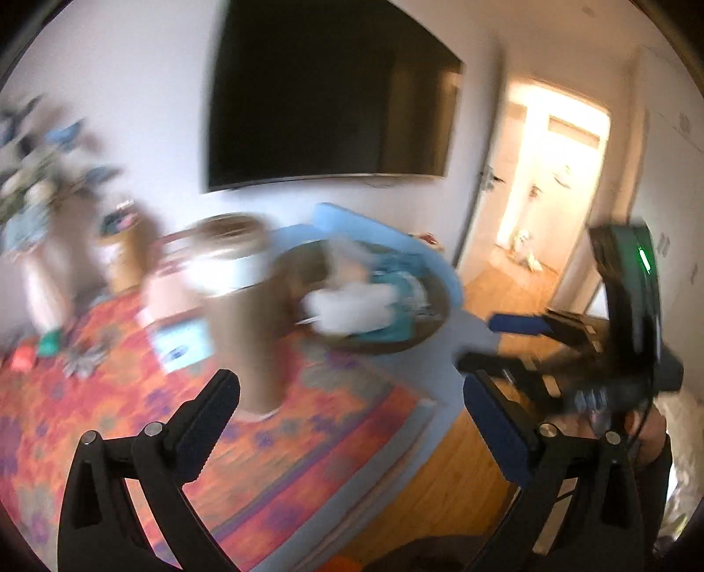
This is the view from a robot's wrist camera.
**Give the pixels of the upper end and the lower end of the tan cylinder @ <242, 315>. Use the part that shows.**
<227, 215> and <267, 414>

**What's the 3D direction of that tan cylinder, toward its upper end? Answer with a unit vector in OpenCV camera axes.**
[0.09, -0.83, -0.55]

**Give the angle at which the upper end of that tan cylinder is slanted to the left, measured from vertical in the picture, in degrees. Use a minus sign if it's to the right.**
12

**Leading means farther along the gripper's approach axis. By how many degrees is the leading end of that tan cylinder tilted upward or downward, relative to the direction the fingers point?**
down by 70°

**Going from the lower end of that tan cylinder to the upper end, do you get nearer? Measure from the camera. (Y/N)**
Y

